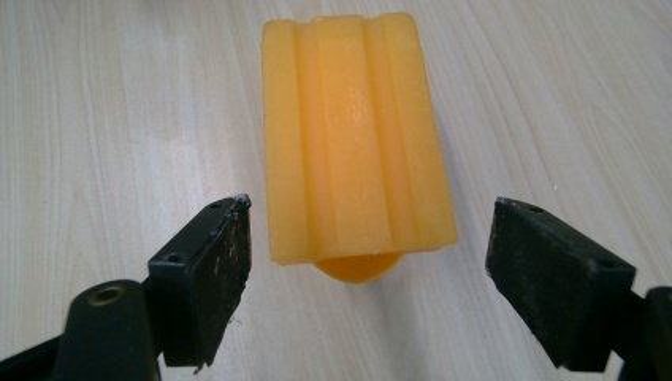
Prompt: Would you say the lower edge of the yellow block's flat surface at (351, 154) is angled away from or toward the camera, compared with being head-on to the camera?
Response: toward

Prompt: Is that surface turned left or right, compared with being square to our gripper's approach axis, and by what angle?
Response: right by 1 degree

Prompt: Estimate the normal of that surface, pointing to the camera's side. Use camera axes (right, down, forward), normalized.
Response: (0.02, -0.27, -0.96)

